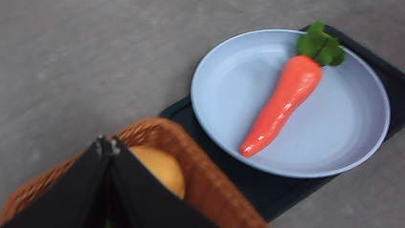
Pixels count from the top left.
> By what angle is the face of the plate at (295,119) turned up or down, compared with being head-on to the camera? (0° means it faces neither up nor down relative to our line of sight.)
35 degrees up
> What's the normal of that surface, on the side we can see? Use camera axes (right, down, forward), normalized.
[0.02, -0.57, -0.82]
